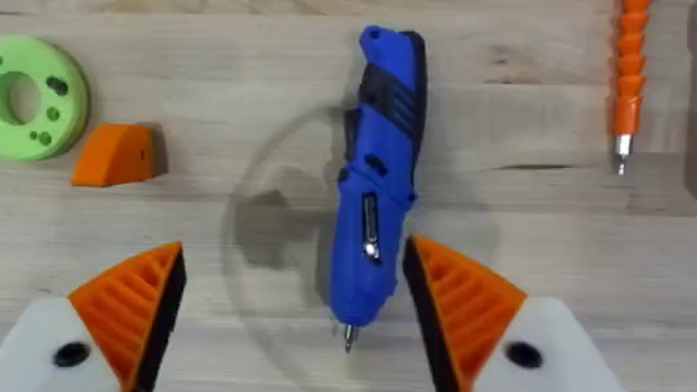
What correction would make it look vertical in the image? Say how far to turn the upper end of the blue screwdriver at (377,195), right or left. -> turn it left by 10°
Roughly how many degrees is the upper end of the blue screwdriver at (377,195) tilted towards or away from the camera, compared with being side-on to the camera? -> 0°
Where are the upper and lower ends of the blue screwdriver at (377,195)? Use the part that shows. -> (406,28) and (349,352)
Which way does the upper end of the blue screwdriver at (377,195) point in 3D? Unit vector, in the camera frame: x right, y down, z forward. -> [0.16, -0.99, -0.01]
